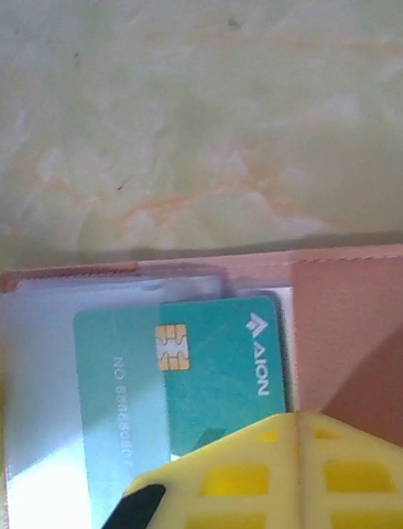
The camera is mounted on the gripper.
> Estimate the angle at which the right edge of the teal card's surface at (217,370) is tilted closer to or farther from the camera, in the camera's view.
24° closer
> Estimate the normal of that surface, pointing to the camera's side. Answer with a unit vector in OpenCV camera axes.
[-0.43, 0.01, -0.90]
